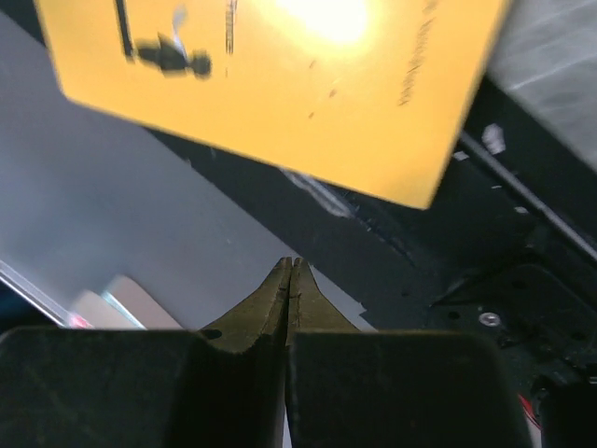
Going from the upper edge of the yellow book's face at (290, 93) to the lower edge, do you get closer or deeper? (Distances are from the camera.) Deeper
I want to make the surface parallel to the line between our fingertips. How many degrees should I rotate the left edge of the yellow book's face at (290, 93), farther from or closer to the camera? Turn it 23 degrees closer to the camera
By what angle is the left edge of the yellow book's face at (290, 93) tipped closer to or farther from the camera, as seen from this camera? 27 degrees farther
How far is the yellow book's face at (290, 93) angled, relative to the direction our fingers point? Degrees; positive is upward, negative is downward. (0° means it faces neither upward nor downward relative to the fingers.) 13
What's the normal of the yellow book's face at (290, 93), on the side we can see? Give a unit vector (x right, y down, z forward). [-0.41, 0.56, -0.72]
